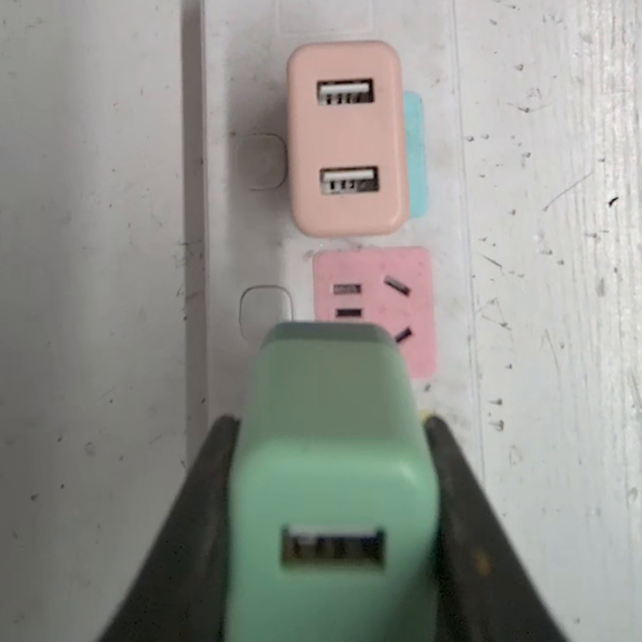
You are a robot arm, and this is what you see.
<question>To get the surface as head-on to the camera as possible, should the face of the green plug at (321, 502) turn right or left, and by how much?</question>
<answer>Turn it right by 2 degrees</answer>
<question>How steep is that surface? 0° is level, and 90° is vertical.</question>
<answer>16 degrees</answer>
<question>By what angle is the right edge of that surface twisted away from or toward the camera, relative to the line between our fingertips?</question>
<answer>Toward the camera by 2 degrees</answer>
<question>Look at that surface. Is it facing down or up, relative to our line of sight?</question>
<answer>Down</answer>
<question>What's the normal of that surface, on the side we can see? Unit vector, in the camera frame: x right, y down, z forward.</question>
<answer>[-0.03, 0.47, -0.88]</answer>
